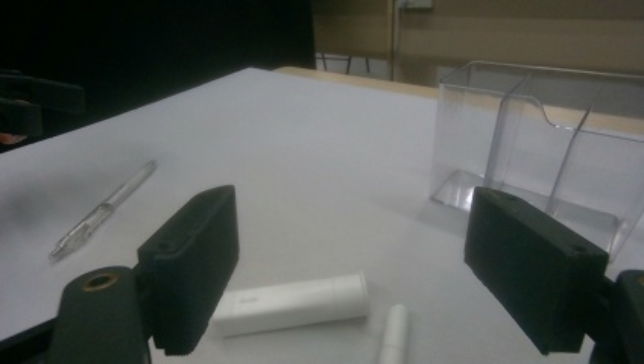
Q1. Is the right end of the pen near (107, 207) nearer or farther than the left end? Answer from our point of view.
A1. farther

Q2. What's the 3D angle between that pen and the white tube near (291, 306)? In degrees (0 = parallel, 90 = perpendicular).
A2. 76 deg

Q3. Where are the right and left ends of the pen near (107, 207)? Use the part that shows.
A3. (154, 162) and (51, 260)

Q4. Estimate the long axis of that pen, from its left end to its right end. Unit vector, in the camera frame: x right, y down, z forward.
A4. [0.16, -0.59, 0.79]

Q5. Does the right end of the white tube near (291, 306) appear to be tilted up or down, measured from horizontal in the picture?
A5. up

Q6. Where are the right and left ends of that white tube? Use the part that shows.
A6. (367, 294) and (211, 317)

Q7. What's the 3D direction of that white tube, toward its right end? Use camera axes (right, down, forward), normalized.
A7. [0.99, -0.15, -0.01]

